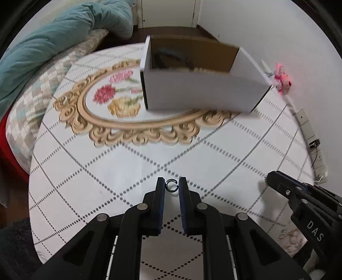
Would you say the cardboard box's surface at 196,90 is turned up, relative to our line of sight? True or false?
false

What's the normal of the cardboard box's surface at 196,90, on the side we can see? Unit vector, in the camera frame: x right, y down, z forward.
x=0.06, y=0.90, z=-0.42

